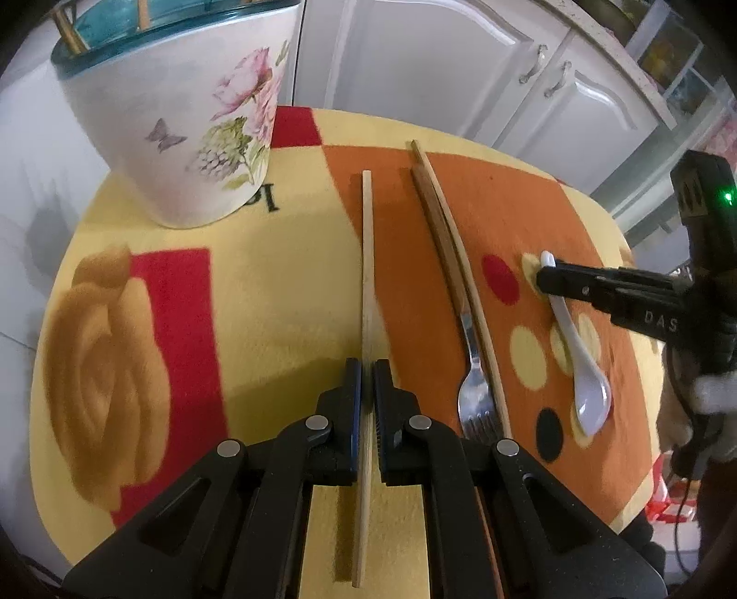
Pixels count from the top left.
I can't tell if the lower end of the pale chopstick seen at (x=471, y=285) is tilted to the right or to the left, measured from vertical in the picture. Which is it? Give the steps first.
Ends: lower (x=504, y=438); upper (x=415, y=139)
Result: Right.
